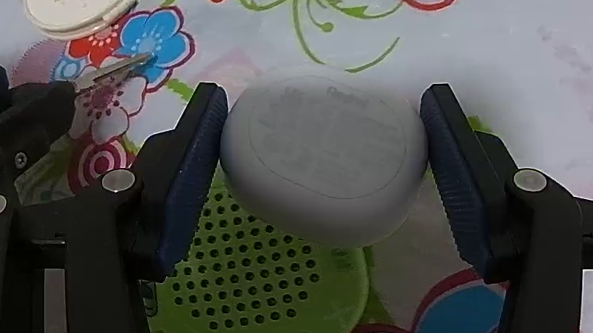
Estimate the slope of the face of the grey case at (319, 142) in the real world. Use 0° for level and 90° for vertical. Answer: 7 degrees
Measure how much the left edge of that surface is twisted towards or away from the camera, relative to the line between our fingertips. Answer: towards by 2 degrees
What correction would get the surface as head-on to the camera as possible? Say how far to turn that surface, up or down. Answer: turn it down by 25 degrees
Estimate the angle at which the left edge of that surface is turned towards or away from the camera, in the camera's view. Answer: towards by 2 degrees
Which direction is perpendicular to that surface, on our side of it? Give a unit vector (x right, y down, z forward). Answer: (0.00, -0.37, -0.93)
